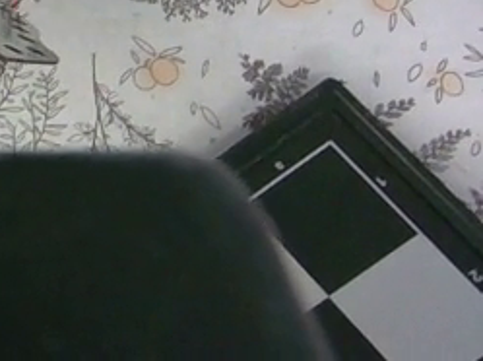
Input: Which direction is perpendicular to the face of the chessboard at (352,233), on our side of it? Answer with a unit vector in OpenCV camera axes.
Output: x=0.31, y=0.09, z=-0.95
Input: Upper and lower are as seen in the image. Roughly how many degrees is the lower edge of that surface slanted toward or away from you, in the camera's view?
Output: 8 deg away.
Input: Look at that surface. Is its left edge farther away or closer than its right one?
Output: Closer.
